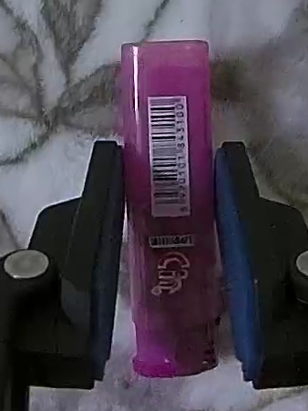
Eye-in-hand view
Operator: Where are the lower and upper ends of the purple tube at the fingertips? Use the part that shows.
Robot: [180, 376] and [158, 41]
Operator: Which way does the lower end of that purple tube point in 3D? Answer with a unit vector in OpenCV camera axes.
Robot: x=0.06, y=0.97, z=0.22
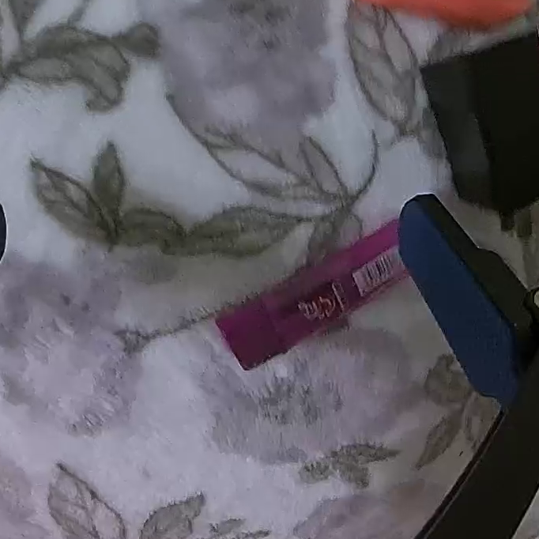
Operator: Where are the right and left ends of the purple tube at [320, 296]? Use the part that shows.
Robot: [408, 237] and [228, 348]
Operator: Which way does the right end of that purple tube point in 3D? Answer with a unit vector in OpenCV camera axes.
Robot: x=0.86, y=-0.50, z=0.11
